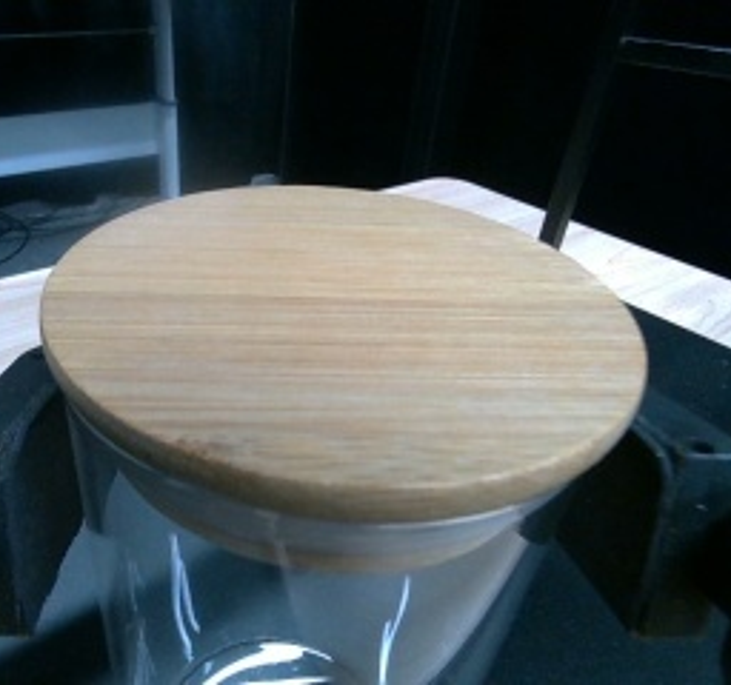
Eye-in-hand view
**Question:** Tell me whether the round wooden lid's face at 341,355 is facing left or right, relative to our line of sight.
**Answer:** Right

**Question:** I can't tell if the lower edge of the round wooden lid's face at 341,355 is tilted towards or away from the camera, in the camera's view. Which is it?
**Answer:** Towards the camera

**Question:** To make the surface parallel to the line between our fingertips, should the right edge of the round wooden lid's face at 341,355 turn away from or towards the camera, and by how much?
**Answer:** Turn it towards the camera by 1 deg

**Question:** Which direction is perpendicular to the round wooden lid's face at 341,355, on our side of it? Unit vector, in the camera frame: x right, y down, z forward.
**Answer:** x=0.13, y=-0.82, z=-0.56

